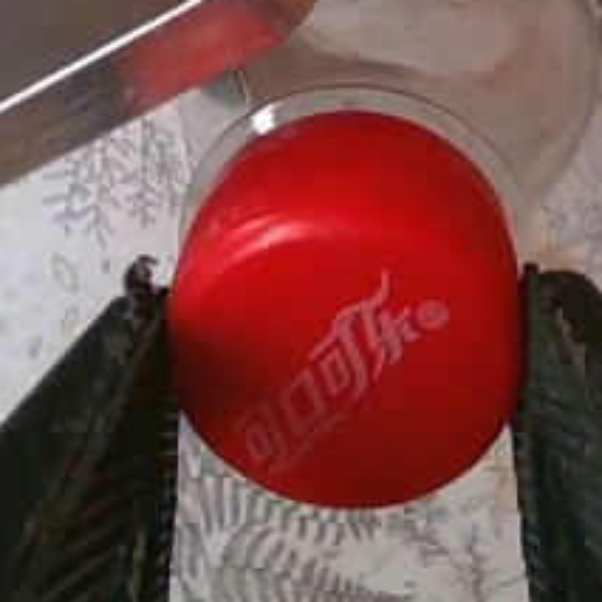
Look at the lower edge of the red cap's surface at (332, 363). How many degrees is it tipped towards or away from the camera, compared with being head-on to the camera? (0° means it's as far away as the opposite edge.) Away by 36 degrees
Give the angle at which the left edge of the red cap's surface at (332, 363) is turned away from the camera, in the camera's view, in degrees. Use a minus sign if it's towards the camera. 4
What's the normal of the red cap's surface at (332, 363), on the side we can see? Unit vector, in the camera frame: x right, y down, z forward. (-0.08, 0.54, -0.84)
